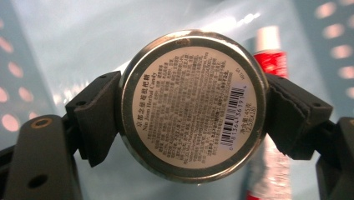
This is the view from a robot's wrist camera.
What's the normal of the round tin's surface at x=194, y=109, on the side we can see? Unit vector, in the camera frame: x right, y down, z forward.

[0.01, 0.14, -0.99]

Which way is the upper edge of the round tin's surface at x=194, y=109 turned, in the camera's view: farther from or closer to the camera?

closer

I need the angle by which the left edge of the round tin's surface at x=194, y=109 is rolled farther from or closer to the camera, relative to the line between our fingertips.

0 degrees

